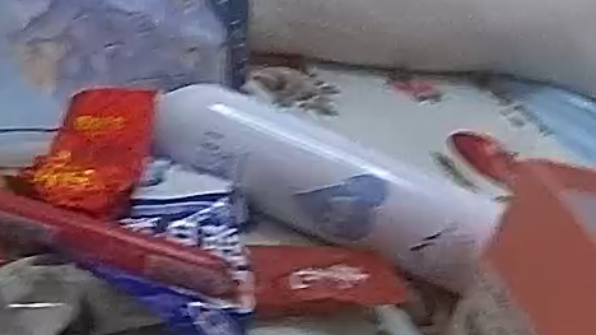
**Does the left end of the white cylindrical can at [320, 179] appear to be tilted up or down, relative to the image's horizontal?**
up

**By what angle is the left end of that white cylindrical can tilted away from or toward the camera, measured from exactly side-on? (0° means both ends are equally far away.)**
0 degrees

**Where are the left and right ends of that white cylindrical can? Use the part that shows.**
[155, 105] and [482, 257]

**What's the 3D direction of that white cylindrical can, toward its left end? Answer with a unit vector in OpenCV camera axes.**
(-0.91, -0.41, 0.02)

